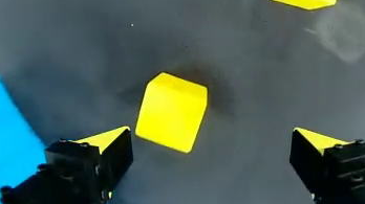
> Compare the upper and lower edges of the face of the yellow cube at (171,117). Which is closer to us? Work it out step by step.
Normal (right, down, forward): [-0.04, 0.23, -0.97]
Result: Upper.
